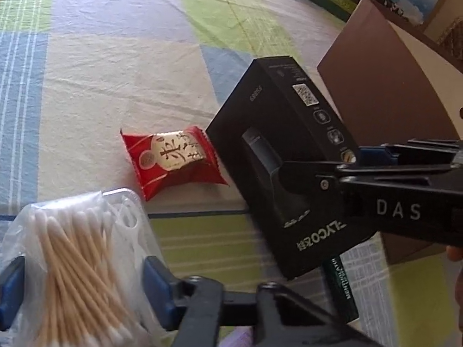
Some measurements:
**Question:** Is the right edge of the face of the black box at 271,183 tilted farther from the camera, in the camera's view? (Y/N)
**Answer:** N

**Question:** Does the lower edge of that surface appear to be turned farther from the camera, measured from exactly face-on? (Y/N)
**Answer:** Y

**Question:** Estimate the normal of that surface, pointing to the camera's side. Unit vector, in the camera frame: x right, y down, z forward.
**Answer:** [-0.69, 0.20, -0.70]

